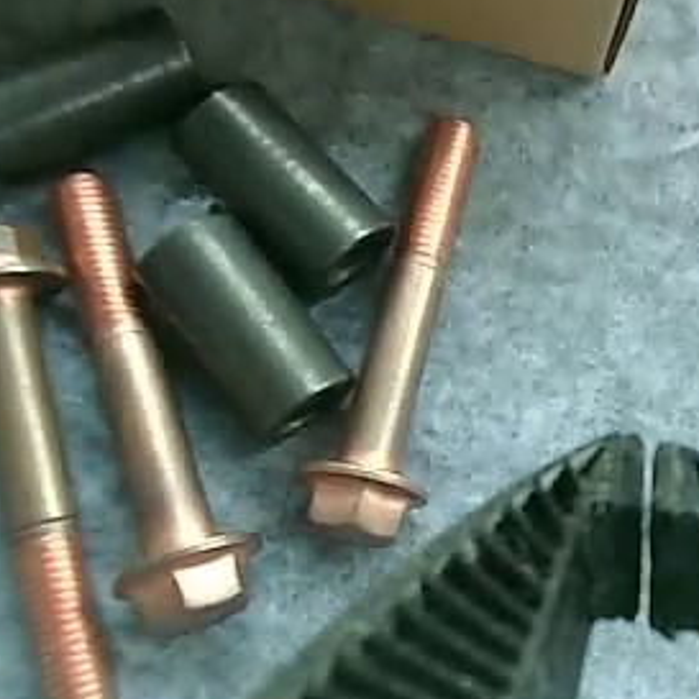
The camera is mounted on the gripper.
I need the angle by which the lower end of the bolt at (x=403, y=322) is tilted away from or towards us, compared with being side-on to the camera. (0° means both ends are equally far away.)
Towards by 21°
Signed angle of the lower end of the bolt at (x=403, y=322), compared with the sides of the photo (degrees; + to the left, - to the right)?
15
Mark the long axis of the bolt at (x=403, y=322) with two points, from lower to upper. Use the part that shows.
(x=346, y=537) and (x=457, y=118)
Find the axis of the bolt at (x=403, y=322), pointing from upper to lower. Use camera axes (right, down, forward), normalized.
x=-0.24, y=0.92, z=-0.31
